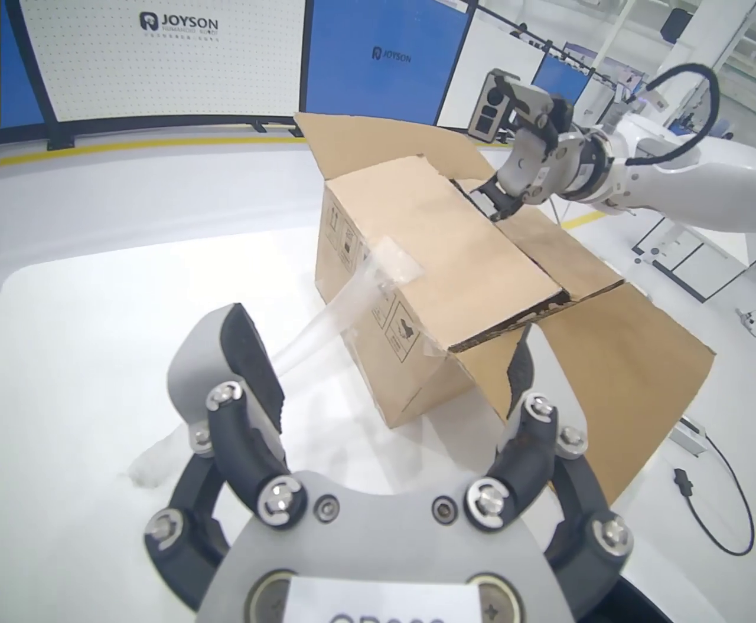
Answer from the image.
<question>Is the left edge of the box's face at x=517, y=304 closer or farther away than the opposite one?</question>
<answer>closer</answer>
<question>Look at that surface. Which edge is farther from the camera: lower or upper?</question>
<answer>the upper edge</answer>
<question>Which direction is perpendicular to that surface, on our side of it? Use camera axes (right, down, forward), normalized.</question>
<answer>[0.21, -0.60, -0.77]</answer>
